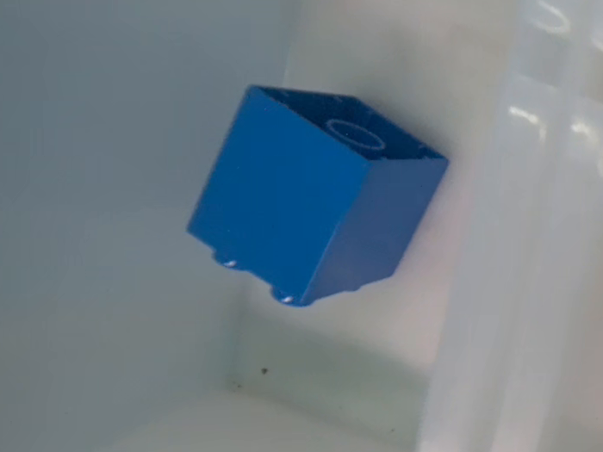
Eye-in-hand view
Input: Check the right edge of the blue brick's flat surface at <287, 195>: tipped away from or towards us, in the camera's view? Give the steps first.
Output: Normal (right, down, forward): [-0.64, 0.11, -0.76]
Result: Towards.
